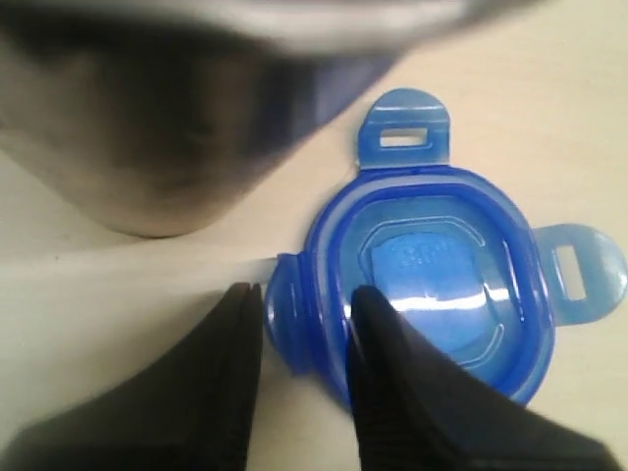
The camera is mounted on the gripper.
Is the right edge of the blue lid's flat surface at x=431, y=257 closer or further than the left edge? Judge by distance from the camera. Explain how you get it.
Normal (right, down, forward): (0.30, -0.22, -0.93)
Result: further
